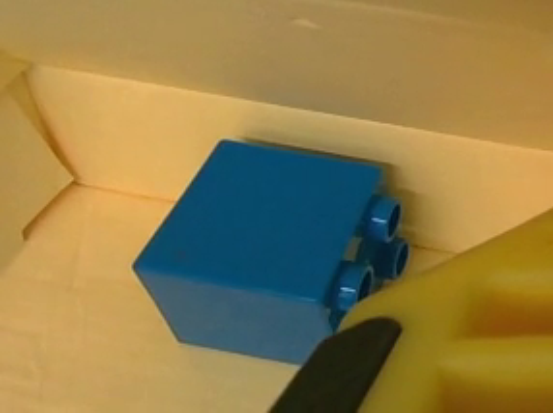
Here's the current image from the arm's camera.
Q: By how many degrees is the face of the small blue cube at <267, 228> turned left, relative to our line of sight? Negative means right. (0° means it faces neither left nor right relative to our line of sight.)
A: 16
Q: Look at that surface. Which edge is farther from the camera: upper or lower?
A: upper
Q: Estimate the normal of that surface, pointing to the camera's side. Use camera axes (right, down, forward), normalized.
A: x=-0.24, y=-0.49, z=-0.84
